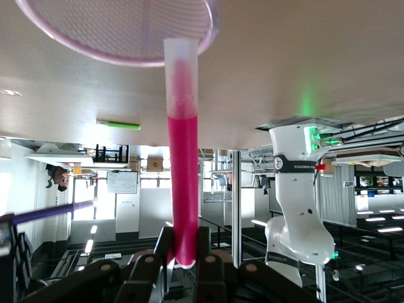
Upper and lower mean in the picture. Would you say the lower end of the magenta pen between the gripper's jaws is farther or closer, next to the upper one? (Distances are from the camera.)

Farther

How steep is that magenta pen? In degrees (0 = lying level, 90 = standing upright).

61 degrees

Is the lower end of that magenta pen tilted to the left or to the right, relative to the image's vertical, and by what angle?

To the right by 1 degree

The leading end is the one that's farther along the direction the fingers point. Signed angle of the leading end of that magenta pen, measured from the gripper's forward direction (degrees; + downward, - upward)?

74

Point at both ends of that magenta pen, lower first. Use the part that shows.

x=185, y=267 and x=182, y=38

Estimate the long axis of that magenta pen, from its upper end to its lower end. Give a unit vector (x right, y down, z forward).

(-0.01, 0.92, 0.38)

